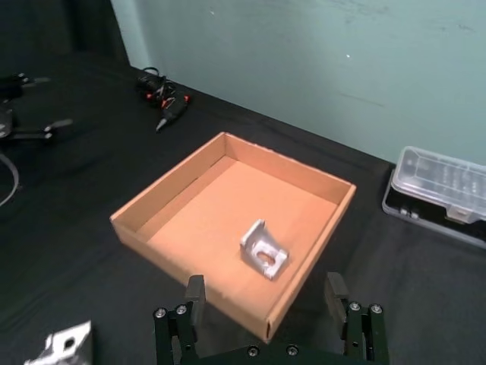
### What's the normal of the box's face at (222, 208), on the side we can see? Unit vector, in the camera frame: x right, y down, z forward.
x=0.02, y=-0.73, z=-0.68

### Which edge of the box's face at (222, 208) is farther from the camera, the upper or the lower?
the upper edge

